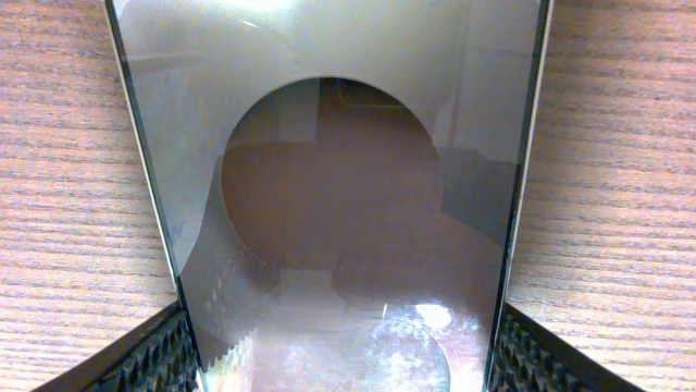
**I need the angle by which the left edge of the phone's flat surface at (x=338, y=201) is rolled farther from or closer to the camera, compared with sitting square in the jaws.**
1 degree farther

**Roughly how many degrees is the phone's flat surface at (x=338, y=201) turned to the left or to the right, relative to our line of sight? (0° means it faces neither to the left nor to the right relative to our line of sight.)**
3 degrees left

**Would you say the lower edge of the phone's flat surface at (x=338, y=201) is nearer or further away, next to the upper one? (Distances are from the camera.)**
further away

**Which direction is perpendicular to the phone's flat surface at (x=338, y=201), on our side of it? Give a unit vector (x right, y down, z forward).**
[-0.03, 0.33, -0.94]

